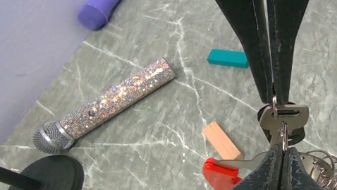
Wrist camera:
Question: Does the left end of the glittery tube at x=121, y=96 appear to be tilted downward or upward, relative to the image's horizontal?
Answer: downward

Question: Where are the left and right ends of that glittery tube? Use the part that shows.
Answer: x=65, y=131 and x=169, y=66

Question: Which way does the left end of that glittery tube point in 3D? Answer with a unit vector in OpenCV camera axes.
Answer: (-0.82, 0.58, 0.01)

